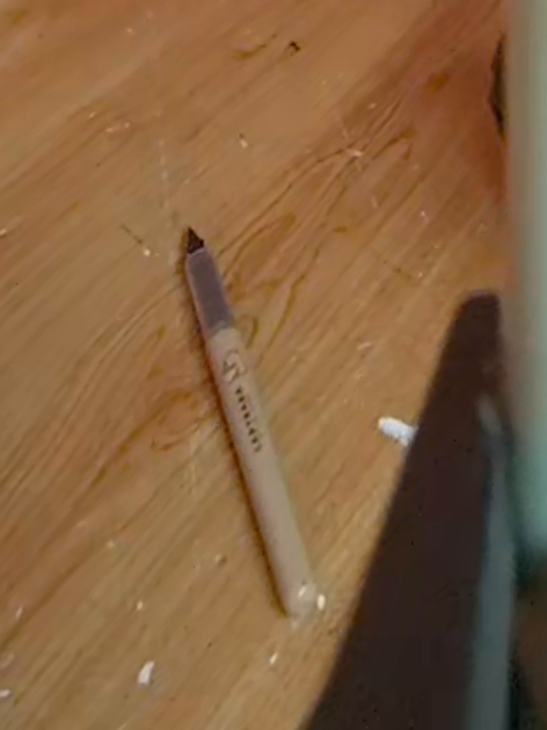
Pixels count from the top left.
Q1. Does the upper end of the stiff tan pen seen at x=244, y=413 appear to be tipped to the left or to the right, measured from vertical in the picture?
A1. left

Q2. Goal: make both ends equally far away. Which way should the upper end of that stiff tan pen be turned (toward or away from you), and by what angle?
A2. turn it toward me by 29°

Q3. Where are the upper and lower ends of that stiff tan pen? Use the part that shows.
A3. x=188, y=230 and x=306, y=617

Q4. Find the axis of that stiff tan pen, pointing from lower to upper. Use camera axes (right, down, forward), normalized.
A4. (-0.35, -0.79, 0.50)

